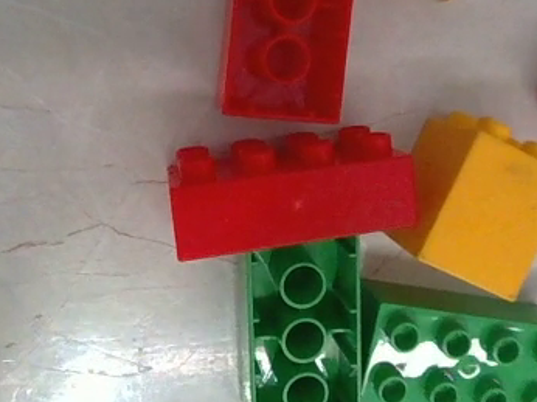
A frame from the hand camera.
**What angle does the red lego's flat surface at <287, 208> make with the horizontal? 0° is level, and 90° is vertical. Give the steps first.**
Normal (right, down, forward): x=0.18, y=0.23, z=-0.96
Up: x=0.18, y=0.23, z=-0.95
Result: 1°

